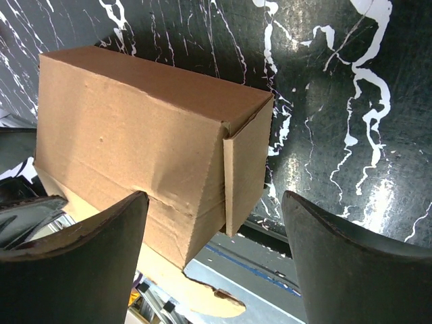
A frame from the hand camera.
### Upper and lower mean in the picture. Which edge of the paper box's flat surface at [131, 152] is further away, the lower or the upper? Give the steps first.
Normal (right, down, forward): (-0.54, 0.16, -0.82)
Result: Lower.

